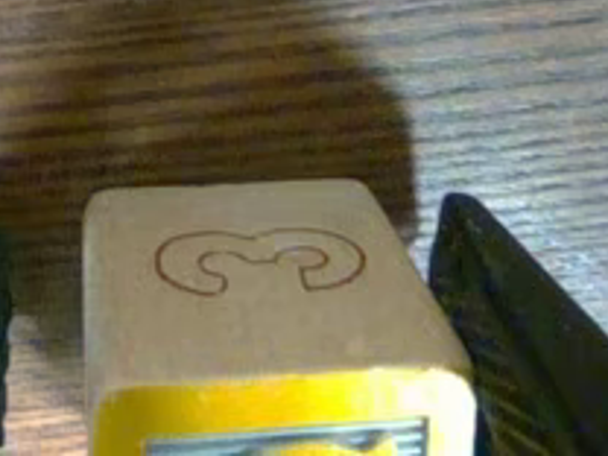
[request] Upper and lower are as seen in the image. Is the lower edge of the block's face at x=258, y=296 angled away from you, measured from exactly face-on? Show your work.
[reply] Normal (right, down, forward): [0.05, -0.83, -0.56]
Result: No.
